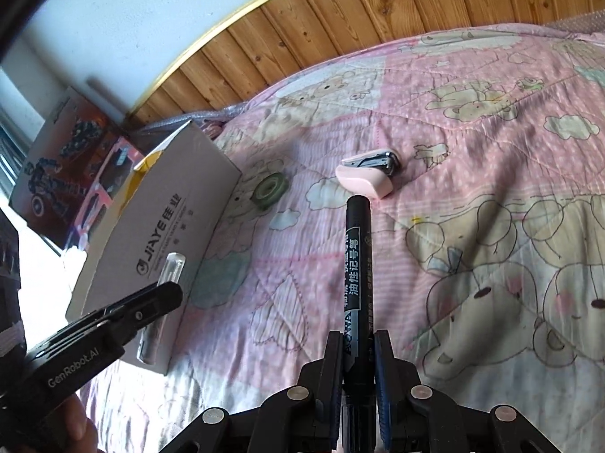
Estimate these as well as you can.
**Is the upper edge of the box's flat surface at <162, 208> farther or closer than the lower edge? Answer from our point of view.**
farther

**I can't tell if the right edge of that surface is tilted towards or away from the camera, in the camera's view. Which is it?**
away from the camera

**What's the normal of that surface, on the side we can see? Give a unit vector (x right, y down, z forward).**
x=0.81, y=-0.11, z=-0.58

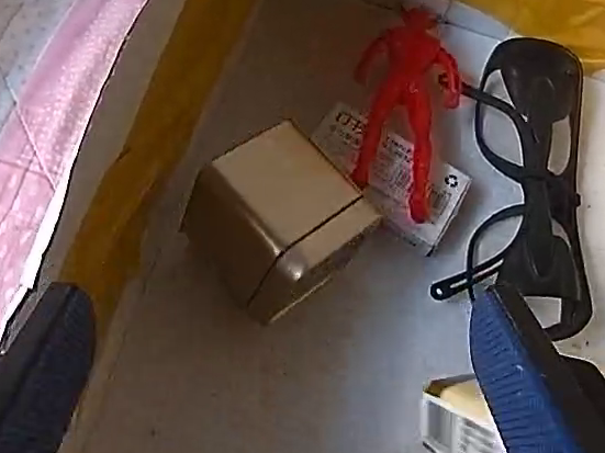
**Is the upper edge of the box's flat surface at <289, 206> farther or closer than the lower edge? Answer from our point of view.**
farther

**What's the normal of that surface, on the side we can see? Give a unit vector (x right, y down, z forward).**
x=0.14, y=-0.36, z=-0.92

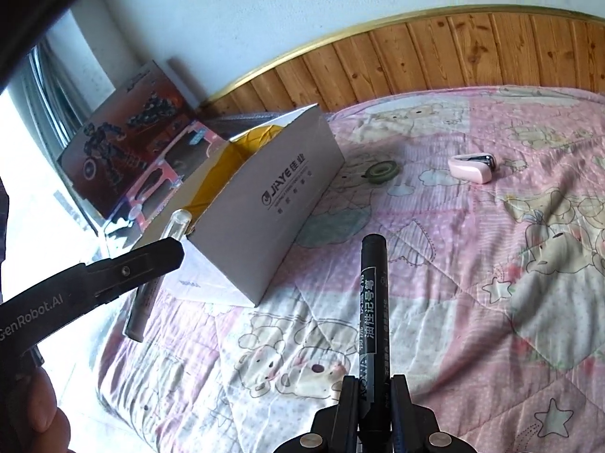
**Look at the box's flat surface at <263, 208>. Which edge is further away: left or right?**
the right edge

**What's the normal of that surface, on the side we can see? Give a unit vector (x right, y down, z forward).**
x=0.78, y=-0.06, z=-0.63

